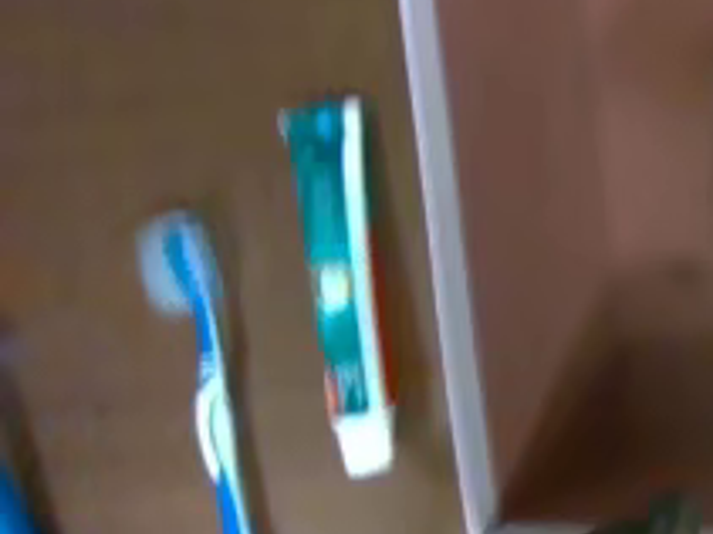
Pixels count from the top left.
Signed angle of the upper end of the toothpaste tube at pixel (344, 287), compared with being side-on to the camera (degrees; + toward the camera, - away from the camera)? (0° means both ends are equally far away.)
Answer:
0
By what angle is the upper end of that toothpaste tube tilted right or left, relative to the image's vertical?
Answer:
7° left
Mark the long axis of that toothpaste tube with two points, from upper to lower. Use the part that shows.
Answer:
(320, 100) and (369, 475)
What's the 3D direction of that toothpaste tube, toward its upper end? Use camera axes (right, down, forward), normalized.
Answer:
[-0.14, -0.99, 0.01]
